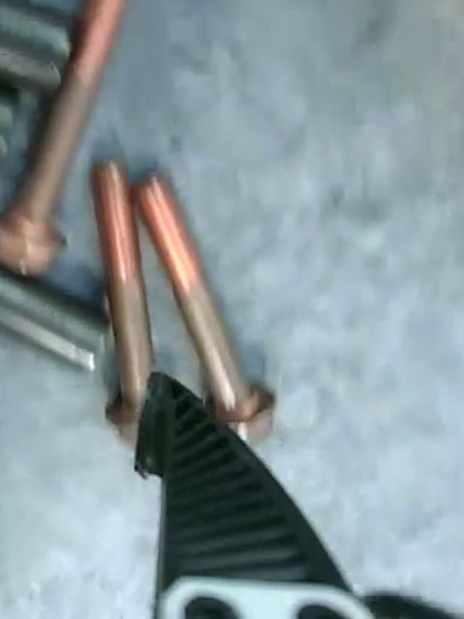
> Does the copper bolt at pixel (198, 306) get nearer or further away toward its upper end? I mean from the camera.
Nearer.
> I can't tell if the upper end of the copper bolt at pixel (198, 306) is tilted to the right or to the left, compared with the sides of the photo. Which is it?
Left.
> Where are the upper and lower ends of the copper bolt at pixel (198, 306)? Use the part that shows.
(146, 178) and (254, 441)
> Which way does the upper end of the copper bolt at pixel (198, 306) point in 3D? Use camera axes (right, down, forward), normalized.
(-0.31, -0.83, -0.46)
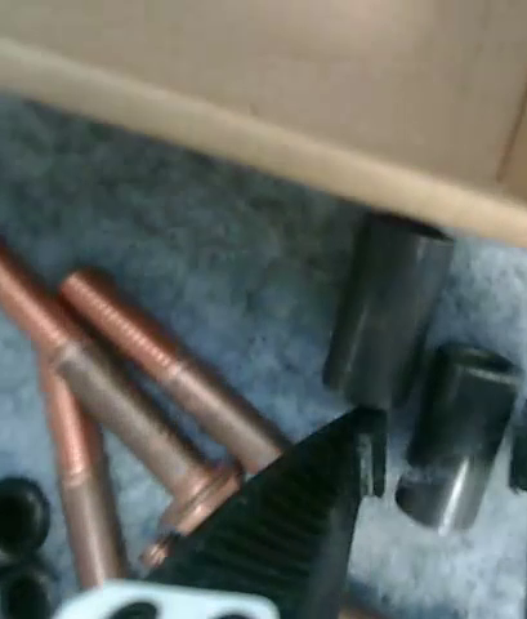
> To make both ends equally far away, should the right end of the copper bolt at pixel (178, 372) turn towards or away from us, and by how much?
Turn it away from us by 7°.
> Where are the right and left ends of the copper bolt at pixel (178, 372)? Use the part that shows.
(274, 461) and (71, 274)
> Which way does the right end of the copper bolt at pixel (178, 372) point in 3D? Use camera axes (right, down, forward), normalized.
(0.71, 0.70, -0.10)
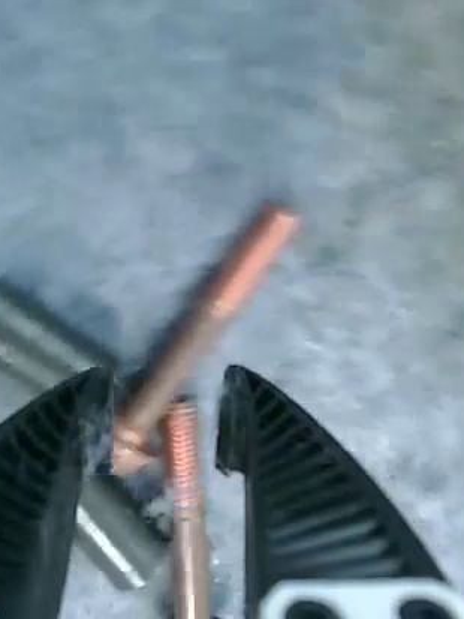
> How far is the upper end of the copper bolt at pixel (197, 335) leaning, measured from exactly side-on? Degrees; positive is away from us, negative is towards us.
-5
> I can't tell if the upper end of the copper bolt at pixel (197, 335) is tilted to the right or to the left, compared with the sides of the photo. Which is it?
Right.
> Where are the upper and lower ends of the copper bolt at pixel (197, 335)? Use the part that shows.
(284, 208) and (107, 466)
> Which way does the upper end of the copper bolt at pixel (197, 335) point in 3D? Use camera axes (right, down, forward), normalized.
(0.57, -0.82, -0.03)
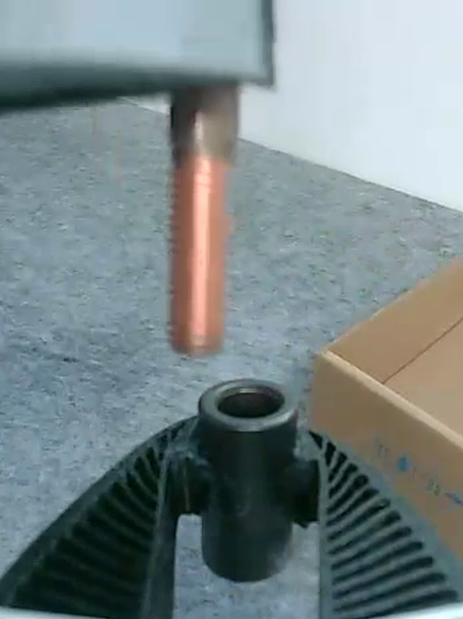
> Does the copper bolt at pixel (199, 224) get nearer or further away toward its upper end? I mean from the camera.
Further away.
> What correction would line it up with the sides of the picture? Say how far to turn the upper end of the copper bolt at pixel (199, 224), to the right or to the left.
Turn it left by 2°.
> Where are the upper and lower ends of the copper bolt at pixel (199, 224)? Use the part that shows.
(204, 84) and (194, 354)
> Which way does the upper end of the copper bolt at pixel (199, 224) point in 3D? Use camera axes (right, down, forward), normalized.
(0.03, -0.99, 0.16)
